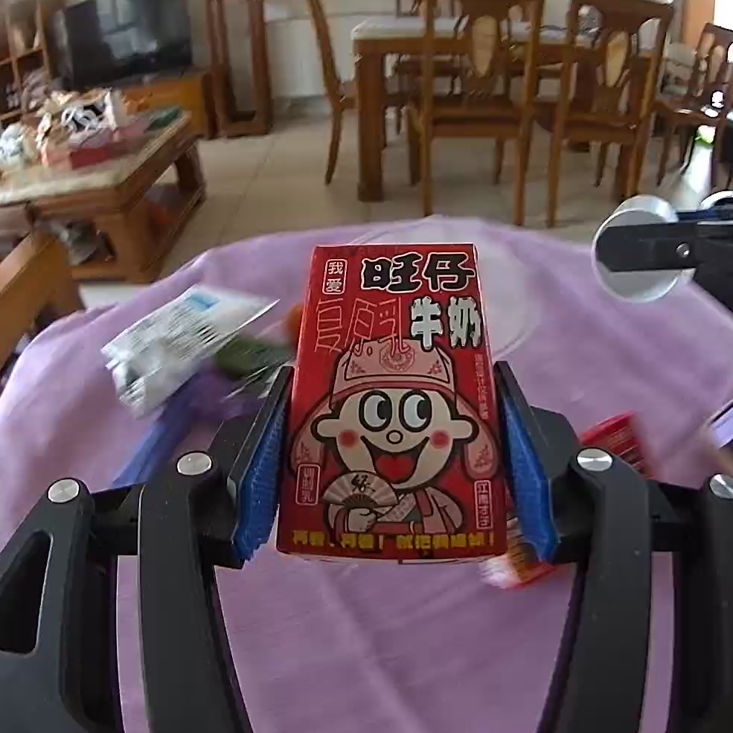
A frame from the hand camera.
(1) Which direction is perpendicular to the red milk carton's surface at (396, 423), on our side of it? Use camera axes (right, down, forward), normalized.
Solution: (-0.08, -0.46, -0.88)
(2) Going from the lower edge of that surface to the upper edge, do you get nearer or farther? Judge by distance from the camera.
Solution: farther
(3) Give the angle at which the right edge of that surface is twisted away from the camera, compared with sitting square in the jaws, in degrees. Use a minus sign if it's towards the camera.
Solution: -3
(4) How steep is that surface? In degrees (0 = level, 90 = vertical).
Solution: 13 deg
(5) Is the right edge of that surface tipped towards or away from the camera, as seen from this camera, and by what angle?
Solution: towards the camera by 2 deg
